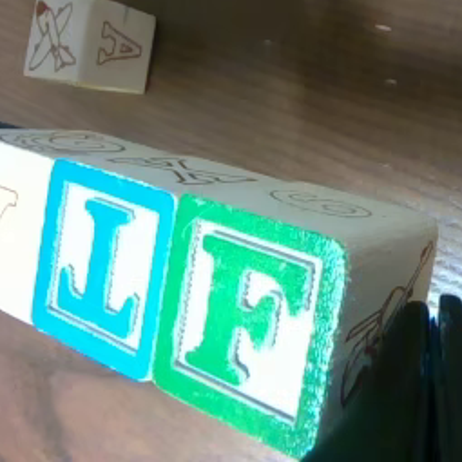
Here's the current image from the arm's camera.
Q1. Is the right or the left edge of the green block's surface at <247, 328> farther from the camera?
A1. The left edge

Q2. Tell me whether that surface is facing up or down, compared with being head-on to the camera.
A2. Down

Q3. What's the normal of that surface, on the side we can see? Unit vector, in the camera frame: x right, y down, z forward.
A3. (-0.64, 0.08, -0.76)

